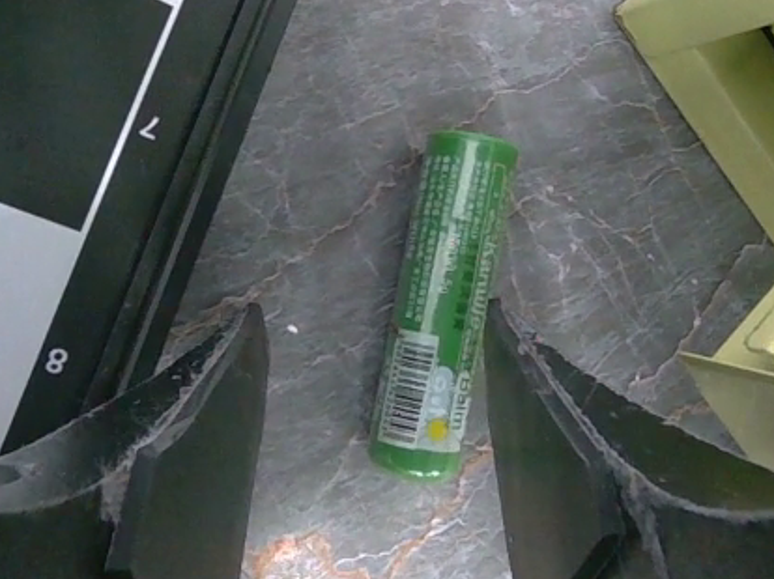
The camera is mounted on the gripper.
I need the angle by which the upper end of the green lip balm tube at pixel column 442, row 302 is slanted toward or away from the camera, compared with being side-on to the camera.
away from the camera by 6°
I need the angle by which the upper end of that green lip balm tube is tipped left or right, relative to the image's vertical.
right by 13°
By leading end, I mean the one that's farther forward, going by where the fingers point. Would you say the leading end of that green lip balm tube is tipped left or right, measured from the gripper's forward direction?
right
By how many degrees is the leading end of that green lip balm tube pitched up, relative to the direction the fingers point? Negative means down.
30
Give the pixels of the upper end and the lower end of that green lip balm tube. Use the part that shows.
column 480, row 134 and column 403, row 474
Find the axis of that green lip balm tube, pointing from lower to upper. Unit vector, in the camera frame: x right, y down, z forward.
x=0.23, y=-0.97, z=0.10
